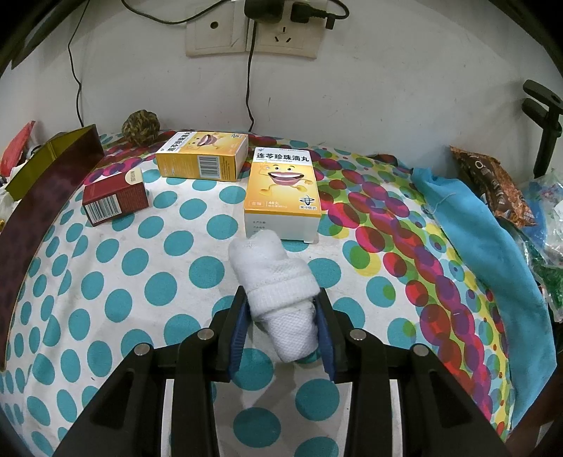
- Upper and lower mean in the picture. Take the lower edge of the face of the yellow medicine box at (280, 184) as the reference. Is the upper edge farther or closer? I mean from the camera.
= Farther.
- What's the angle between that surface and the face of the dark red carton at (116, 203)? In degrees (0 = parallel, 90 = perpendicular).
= 87°.
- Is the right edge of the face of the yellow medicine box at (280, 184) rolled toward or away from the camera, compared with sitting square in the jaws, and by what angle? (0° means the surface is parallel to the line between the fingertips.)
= Away by 5°.
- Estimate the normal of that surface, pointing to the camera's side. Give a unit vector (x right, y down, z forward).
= (0.09, -0.65, -0.76)
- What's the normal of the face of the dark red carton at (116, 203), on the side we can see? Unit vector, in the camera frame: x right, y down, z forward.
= (0.56, 0.63, -0.53)
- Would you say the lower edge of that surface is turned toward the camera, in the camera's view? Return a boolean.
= False
